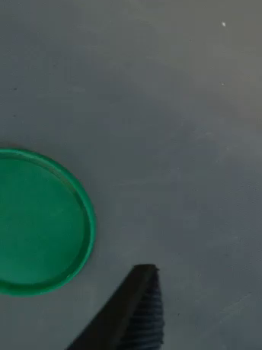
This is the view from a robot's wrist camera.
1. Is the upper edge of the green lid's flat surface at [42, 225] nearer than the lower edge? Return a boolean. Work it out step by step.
Normal (right, down, forward): (-0.26, 0.24, -0.94)
Result: True
